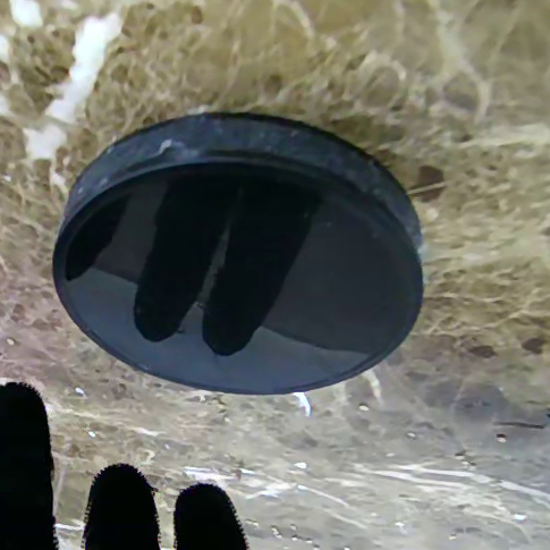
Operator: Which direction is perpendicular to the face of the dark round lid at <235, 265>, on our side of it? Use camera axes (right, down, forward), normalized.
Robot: (-0.08, 0.71, -0.70)
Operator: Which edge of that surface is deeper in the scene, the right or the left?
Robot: the left edge
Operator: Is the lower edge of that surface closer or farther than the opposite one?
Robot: farther
